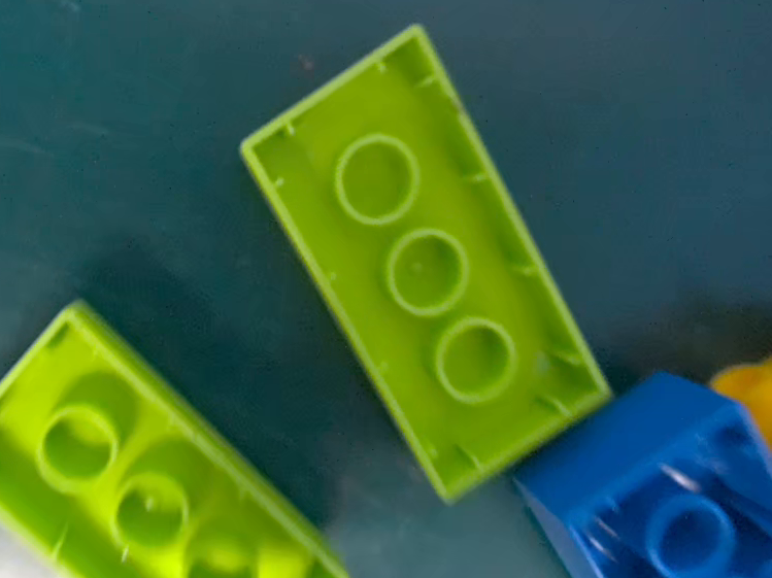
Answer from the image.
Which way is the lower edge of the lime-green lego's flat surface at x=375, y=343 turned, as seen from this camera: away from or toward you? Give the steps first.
Normal (right, down, forward): (0.27, 0.11, -0.96)
Result: Away.

